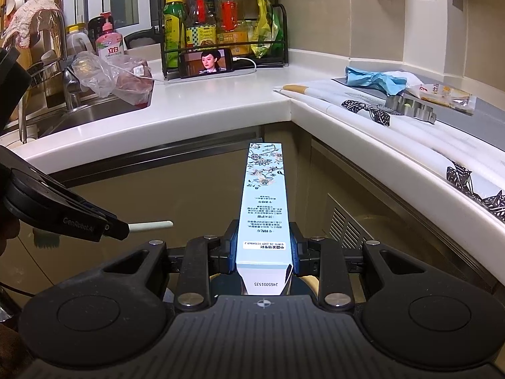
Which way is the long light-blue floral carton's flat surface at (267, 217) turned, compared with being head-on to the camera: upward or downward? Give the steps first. Normal (right, down, forward): (-0.02, -0.81, -0.59)
Result: Upward
